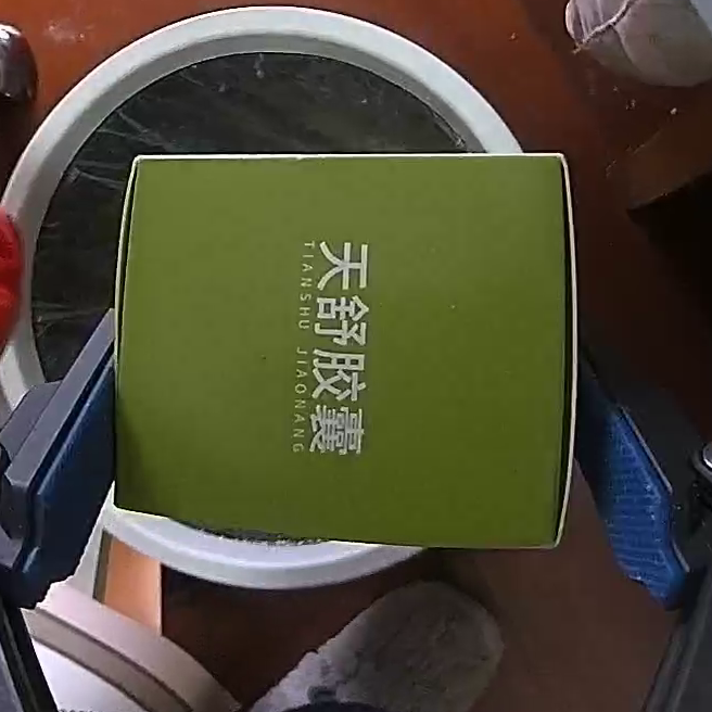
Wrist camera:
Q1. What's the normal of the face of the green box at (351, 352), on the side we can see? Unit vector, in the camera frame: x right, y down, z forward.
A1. x=-0.15, y=-0.01, z=-0.99

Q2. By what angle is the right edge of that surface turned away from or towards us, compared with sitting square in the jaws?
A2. 9 degrees towards us

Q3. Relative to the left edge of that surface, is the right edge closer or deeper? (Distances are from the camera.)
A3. closer

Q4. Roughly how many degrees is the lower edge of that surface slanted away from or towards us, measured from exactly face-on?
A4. 1 degree towards us

